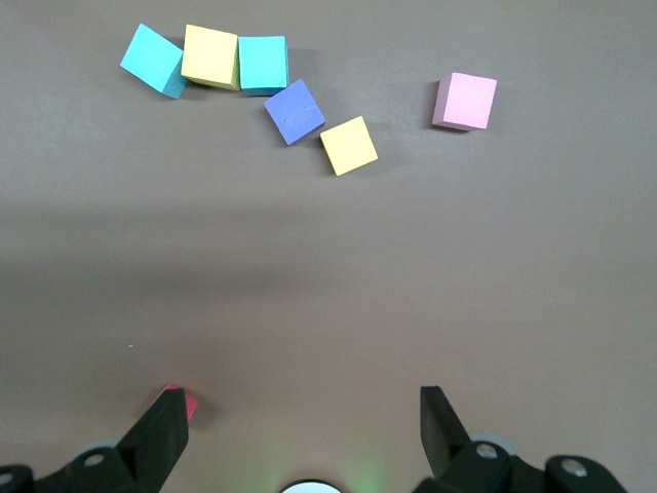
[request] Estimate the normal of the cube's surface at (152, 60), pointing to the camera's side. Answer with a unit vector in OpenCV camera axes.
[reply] x=0.02, y=0.20, z=-0.98
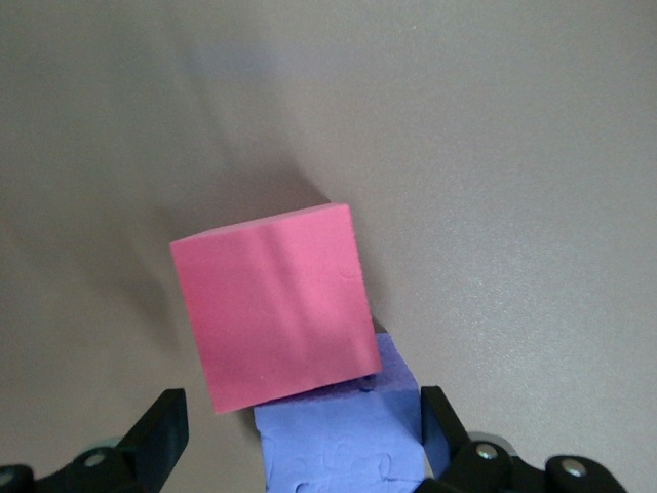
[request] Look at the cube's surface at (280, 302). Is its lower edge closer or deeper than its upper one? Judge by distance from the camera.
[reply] deeper
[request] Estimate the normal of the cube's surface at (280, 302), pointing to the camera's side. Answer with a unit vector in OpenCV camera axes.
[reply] x=0.07, y=0.10, z=-0.99
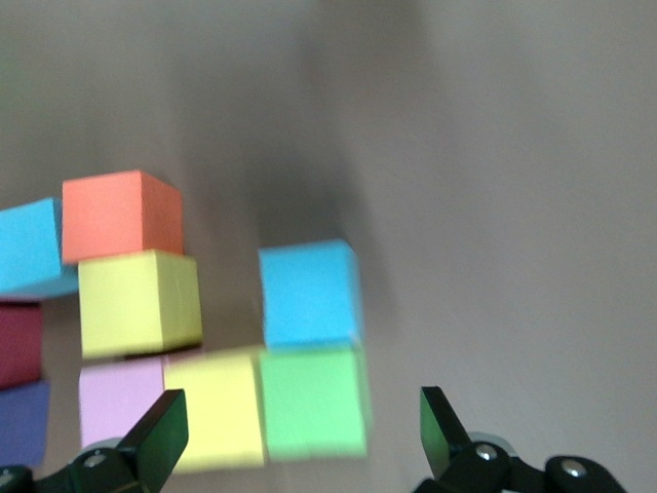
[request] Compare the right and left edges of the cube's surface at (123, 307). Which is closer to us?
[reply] the right edge
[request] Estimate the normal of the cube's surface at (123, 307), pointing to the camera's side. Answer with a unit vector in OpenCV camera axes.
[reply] x=-0.12, y=-0.13, z=-0.98
